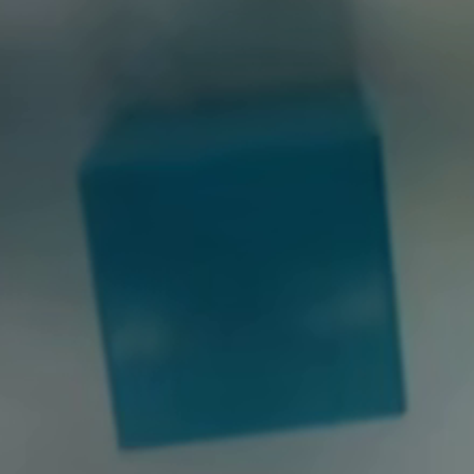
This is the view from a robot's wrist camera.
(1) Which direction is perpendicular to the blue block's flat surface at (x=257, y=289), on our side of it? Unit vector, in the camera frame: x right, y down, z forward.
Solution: x=-0.04, y=0.22, z=-0.97
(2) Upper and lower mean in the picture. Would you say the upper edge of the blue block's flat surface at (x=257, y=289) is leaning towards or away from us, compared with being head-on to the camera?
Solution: towards
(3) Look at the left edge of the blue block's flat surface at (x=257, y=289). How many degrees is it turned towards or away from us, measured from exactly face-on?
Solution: away by 1 degree
